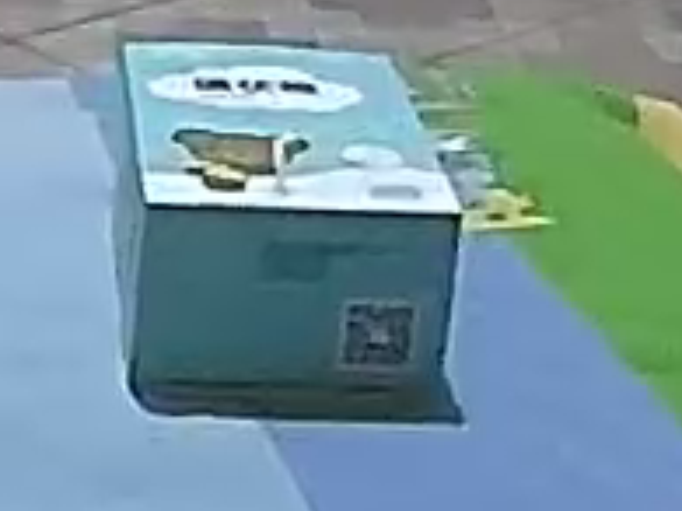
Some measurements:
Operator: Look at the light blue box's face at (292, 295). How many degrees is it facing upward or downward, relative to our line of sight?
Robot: down by 22 deg
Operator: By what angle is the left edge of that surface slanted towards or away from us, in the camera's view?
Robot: towards by 7 deg
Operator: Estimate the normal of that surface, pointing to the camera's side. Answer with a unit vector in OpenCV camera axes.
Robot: (0.14, 0.36, -0.92)
